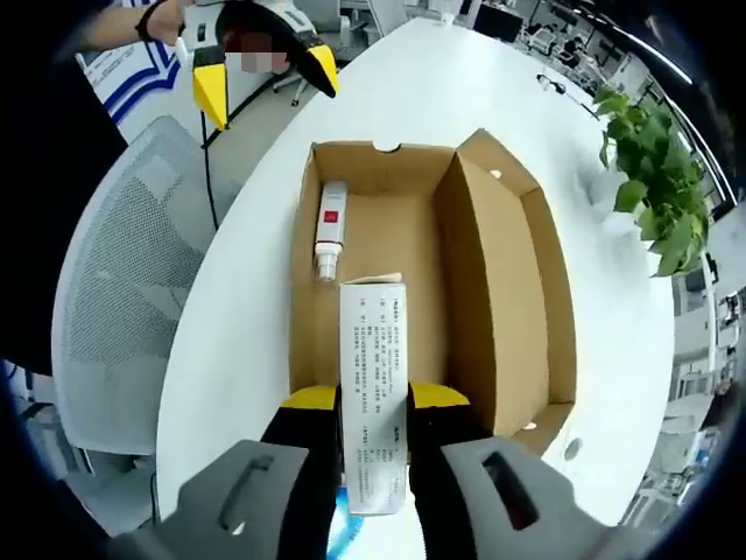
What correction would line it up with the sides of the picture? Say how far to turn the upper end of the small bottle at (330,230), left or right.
turn it 6° left
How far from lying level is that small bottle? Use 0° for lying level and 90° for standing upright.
3°
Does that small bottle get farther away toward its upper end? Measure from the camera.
yep
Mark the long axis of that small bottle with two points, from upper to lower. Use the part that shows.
(335,180) and (325,280)
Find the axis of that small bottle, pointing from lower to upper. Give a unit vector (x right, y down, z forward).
[0.03, -0.97, 0.23]
